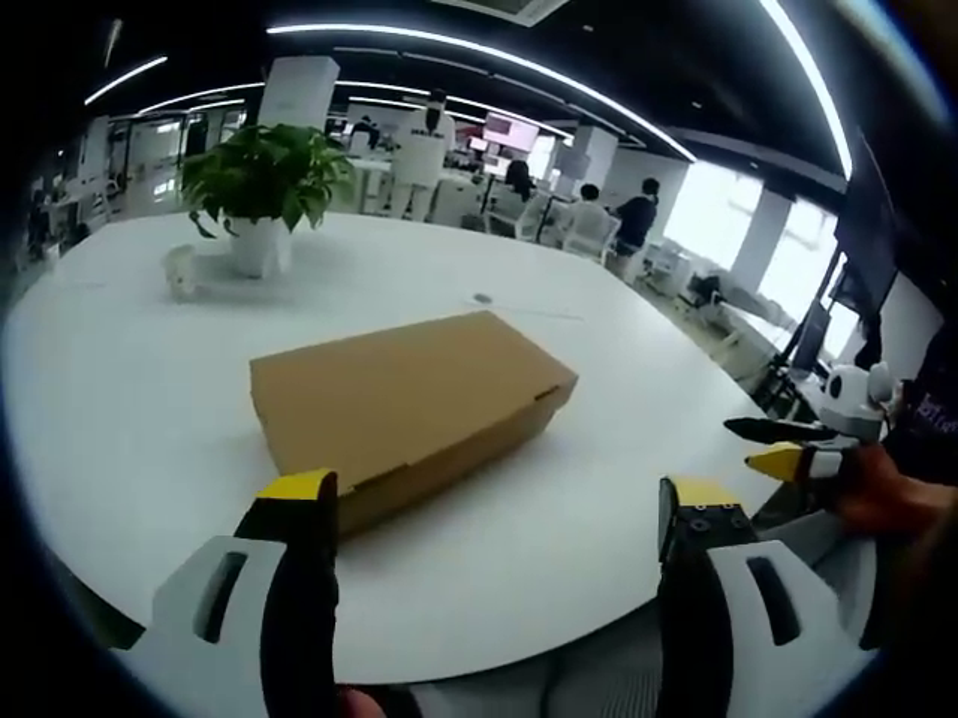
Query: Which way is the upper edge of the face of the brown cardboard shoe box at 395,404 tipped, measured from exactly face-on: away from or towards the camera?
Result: away
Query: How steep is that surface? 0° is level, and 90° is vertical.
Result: 1 deg
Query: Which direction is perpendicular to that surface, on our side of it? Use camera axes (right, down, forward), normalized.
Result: x=0.24, y=-0.78, z=-0.57
